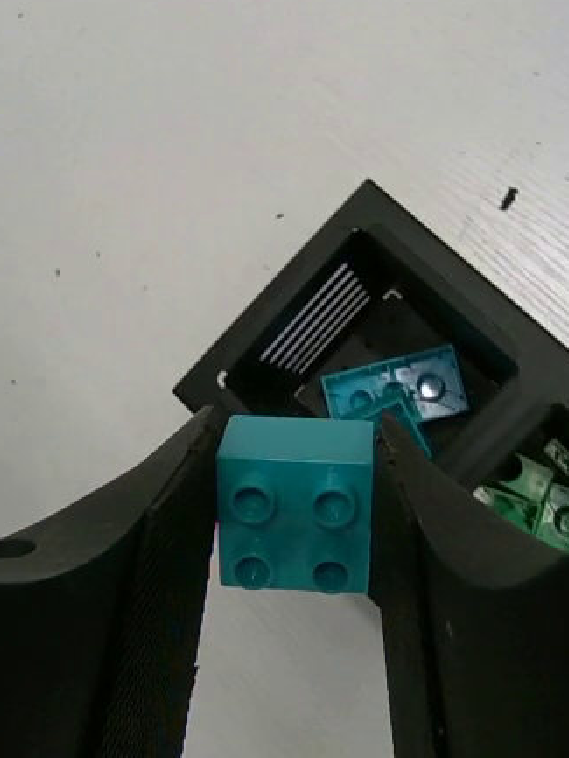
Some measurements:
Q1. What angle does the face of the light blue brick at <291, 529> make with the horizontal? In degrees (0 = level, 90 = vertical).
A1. 22°

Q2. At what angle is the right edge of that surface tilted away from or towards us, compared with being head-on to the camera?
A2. 3° towards us

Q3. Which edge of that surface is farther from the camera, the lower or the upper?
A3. the lower edge

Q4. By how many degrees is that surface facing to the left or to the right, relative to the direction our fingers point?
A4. 0°

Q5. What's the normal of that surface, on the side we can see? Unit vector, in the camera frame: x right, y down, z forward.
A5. x=-0.06, y=0.25, z=-0.97

